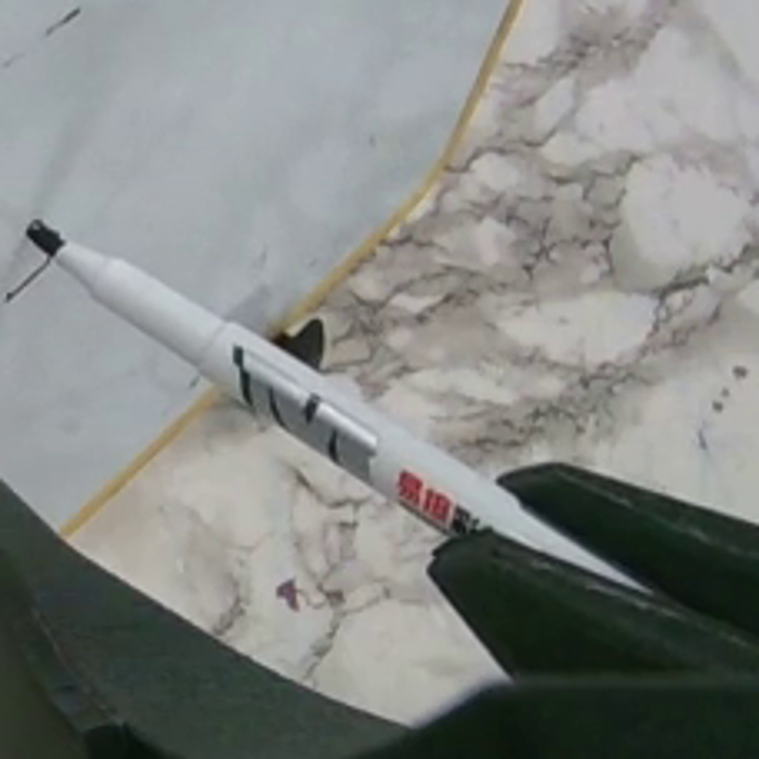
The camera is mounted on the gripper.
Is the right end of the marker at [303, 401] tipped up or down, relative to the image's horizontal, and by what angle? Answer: 31° down.
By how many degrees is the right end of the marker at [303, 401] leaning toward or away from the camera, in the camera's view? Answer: 7° toward.
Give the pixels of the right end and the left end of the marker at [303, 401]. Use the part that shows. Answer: [630, 597] and [25, 234]
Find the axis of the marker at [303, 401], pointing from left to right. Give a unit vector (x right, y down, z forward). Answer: x=0.85, y=0.52, z=-0.09
